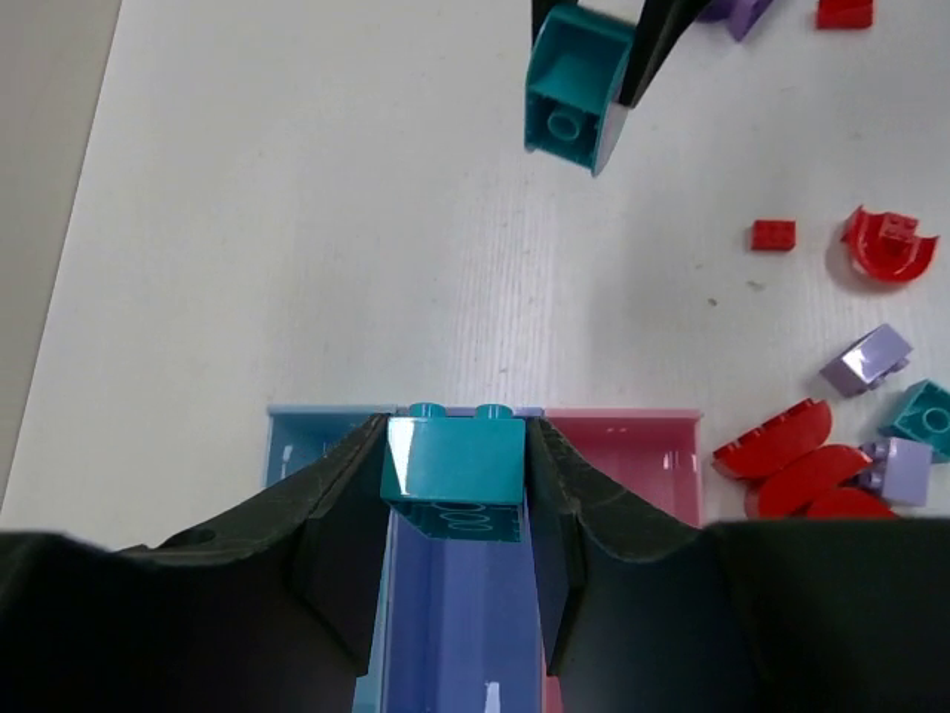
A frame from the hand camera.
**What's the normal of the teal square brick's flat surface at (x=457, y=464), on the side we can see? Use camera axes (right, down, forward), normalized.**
[-0.11, -0.40, -0.91]

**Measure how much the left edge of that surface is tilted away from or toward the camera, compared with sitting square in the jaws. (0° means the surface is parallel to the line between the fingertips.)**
Away by 6 deg.

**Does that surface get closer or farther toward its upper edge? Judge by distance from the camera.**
Farther.

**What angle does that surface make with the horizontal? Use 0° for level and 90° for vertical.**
10 deg.

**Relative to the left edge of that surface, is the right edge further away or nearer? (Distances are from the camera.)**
Nearer.

